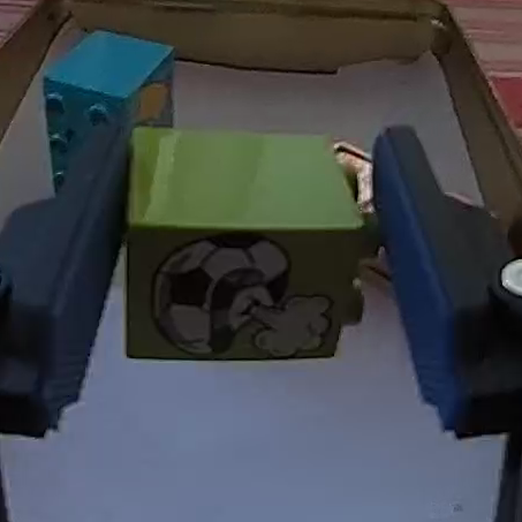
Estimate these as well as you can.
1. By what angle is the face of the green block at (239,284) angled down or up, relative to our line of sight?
down by 37°
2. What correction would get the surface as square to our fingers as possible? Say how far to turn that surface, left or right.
turn it left by 2°
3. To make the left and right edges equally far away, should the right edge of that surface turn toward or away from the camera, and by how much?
turn it toward the camera by 3°
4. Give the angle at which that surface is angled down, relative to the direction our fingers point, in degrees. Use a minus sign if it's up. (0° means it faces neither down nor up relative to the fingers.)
-4
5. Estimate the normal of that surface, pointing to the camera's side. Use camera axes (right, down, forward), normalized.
[0.06, 0.57, -0.82]
